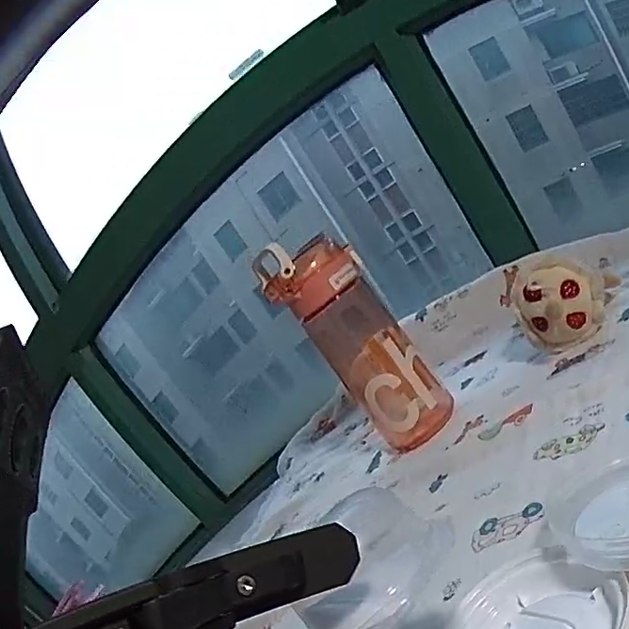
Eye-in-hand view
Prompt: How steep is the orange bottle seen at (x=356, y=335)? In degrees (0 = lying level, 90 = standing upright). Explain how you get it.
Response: Ends: upper (x=285, y=232); lower (x=432, y=438)
Axis, lower to upper (right, down, forward): [-0.61, -0.79, 0.01]
Up: [-0.62, -0.79, -0.02]
Result: 88°

